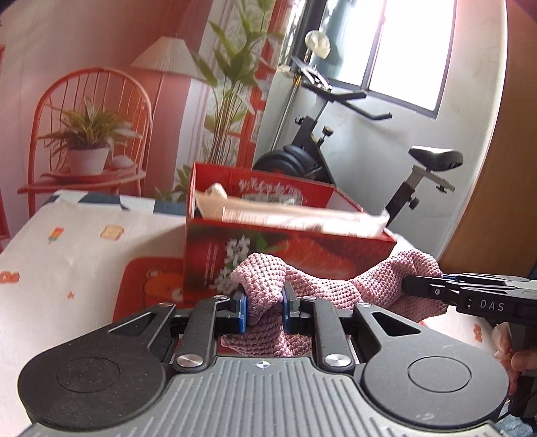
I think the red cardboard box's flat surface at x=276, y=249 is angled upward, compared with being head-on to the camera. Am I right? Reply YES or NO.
NO
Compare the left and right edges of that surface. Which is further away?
the right edge
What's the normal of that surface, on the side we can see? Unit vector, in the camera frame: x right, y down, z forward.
(0.23, 0.46, -0.86)
